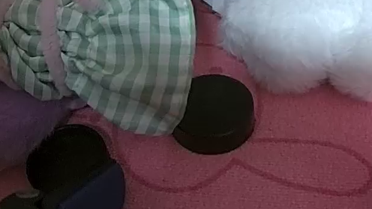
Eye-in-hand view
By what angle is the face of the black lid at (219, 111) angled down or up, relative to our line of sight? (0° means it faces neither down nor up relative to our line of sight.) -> Up by 40°.
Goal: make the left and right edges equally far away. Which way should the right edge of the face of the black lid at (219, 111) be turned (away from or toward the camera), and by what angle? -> Turn it away from the camera by 3°.
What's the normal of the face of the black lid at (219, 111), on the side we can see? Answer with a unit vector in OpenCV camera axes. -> x=-0.10, y=-0.66, z=-0.75
